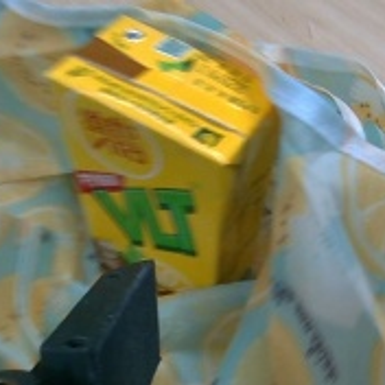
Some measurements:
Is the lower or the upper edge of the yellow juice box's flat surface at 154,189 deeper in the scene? The lower edge
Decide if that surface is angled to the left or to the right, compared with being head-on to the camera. To the left
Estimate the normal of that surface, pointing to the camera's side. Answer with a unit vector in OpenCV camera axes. x=-0.50, y=0.64, z=-0.58
